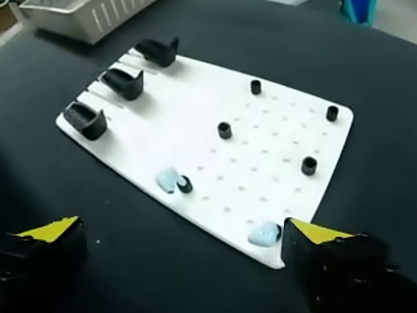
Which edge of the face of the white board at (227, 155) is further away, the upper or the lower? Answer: upper
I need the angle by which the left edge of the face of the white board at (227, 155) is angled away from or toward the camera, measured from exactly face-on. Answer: 8° away
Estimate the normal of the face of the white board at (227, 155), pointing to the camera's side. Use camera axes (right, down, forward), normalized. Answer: [-0.18, -0.52, -0.83]
